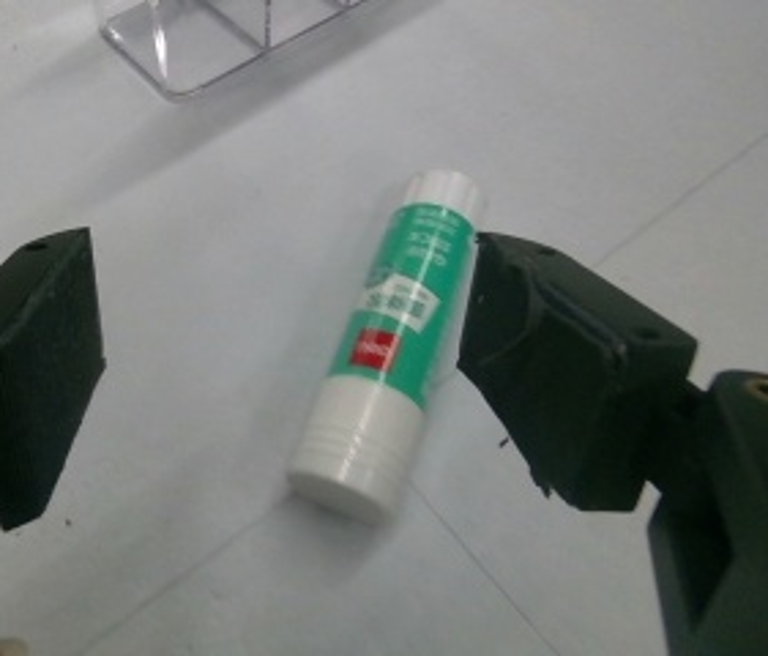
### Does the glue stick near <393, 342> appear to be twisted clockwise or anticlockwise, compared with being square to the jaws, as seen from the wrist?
Clockwise

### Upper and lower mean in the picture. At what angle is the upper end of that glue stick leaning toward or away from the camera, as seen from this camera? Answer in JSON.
{"direction": "away", "degrees": 31}

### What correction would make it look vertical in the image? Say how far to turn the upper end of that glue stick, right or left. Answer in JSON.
{"turn": "left", "degrees": 19}

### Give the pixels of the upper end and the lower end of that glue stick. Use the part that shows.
<451, 171> and <336, 508>

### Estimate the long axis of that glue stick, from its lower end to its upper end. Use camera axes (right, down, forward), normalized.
(0.28, -0.82, 0.49)

